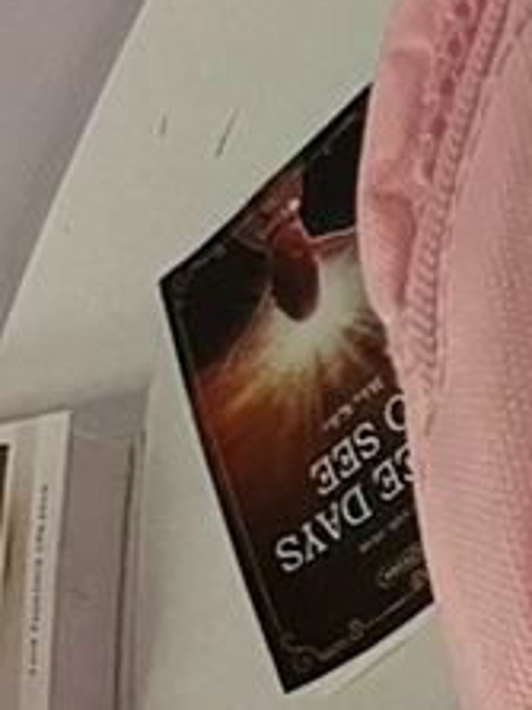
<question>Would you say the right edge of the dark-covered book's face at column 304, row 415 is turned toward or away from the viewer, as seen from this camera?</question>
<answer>Toward.</answer>
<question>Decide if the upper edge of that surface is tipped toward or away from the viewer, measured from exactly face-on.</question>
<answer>Away.</answer>
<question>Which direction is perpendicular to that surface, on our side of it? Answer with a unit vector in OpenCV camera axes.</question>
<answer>x=-0.67, y=-0.29, z=-0.68</answer>
